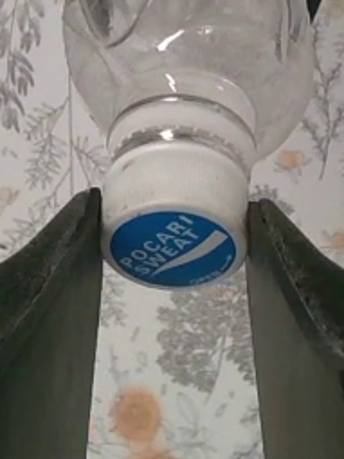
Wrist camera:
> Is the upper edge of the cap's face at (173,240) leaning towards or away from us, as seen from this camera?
towards
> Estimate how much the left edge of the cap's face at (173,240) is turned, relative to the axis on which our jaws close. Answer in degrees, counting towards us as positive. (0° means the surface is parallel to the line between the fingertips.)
0
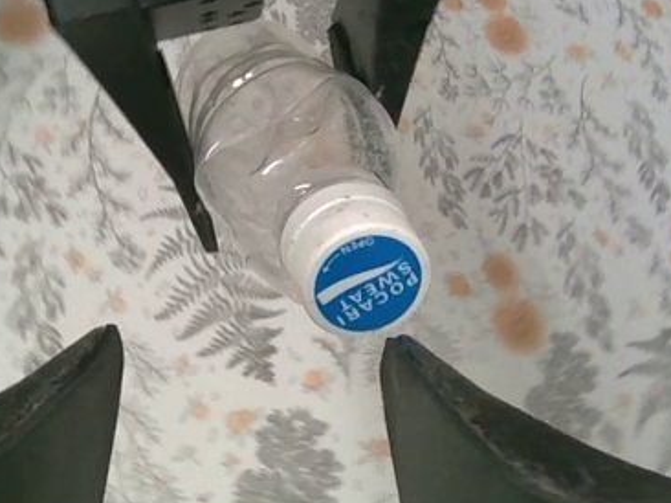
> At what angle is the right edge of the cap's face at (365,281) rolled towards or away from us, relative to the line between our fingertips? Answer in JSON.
{"direction": "away", "degrees": 10}
